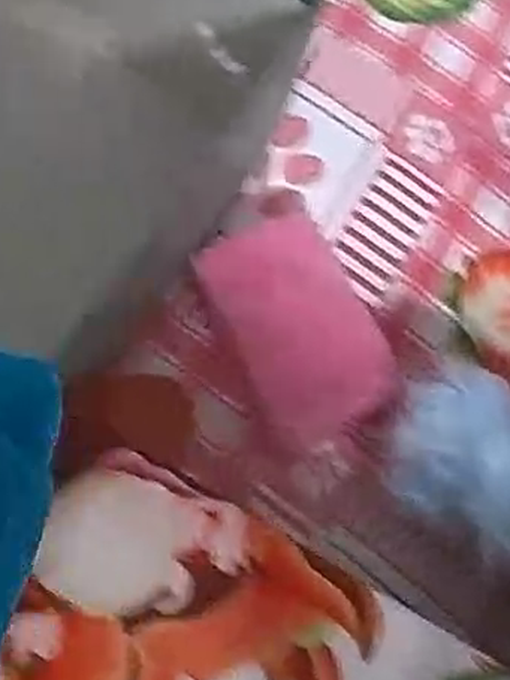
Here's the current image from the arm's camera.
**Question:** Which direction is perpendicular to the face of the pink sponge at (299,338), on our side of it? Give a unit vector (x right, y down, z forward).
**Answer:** x=0.18, y=-0.27, z=-0.95

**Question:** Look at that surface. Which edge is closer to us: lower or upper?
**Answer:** Lower.

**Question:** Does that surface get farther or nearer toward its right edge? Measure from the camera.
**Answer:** Farther.

